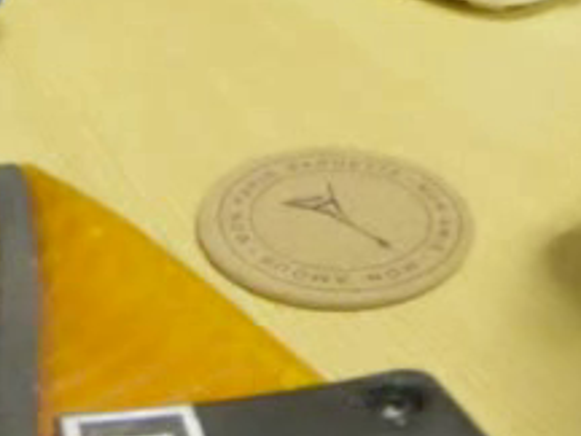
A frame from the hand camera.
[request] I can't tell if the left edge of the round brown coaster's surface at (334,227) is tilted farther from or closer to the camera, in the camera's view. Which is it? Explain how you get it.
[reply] Normal (right, down, forward): x=0.13, y=-0.74, z=-0.66
Result: closer
